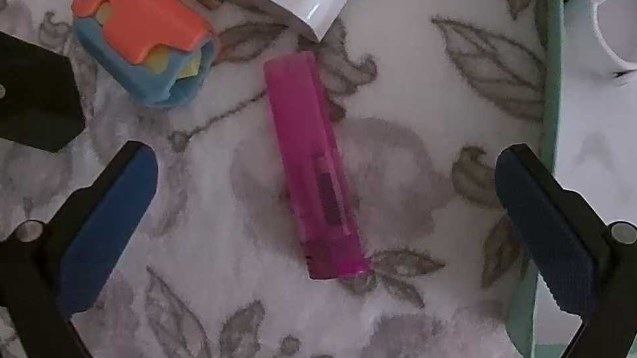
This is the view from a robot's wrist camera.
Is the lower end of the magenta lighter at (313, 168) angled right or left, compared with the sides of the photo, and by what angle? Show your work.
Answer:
Ends: lower (341, 278); upper (286, 55)
Result: Right by 14 deg.
